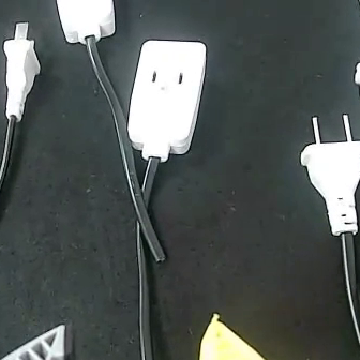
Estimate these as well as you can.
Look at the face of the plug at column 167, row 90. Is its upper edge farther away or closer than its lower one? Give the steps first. Normal (right, down, forward): [-0.05, -0.30, -0.95]
Result: Farther away.
